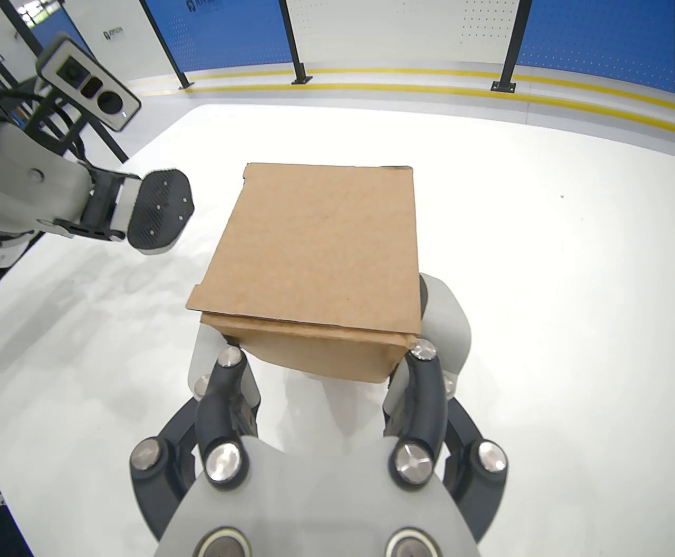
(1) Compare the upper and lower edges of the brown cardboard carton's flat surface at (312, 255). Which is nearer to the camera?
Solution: Lower
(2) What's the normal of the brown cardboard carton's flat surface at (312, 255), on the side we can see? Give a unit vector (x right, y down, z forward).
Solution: x=-0.03, y=-0.45, z=-0.89
